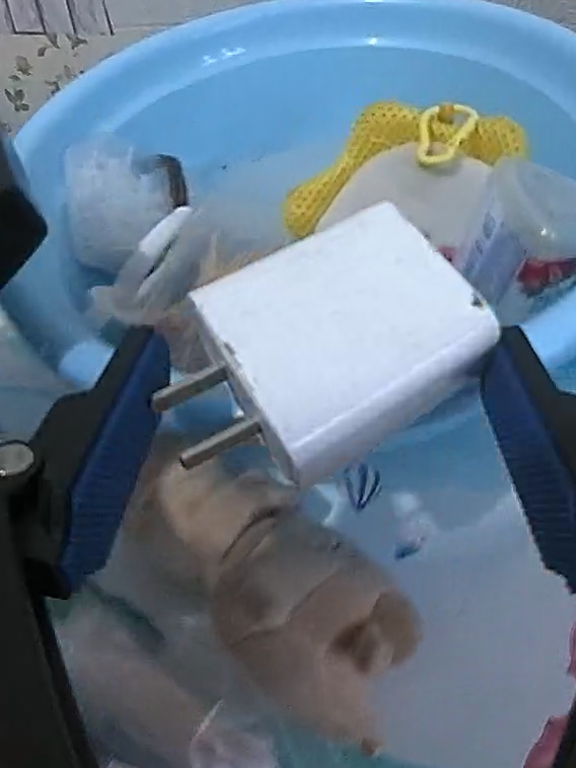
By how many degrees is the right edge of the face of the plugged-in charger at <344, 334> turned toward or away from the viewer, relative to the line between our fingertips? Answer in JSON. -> {"direction": "none", "degrees": 0}
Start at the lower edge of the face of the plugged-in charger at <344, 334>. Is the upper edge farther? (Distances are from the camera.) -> Yes.
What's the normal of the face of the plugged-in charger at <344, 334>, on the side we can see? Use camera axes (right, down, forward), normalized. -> [-0.04, -0.41, -0.91]
